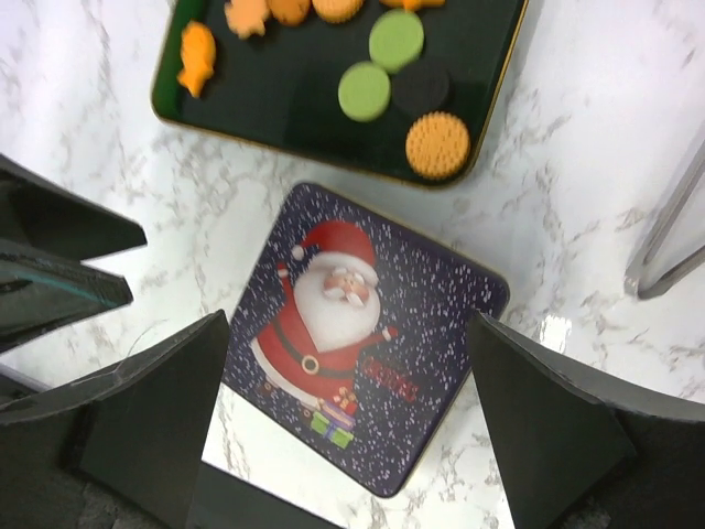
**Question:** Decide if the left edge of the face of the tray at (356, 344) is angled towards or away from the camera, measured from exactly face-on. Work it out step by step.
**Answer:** Normal (right, down, forward): [-0.34, -0.02, -0.94]
Result: Away

